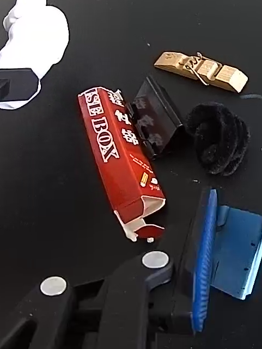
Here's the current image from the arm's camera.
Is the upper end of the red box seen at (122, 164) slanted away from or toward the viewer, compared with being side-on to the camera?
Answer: away from the viewer
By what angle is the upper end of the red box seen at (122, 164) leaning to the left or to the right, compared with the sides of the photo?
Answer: 19° to the left
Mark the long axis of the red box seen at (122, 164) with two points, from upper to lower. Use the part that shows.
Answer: (98, 86) and (152, 240)
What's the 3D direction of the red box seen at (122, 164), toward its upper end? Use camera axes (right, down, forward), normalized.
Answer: [-0.29, -0.80, 0.53]
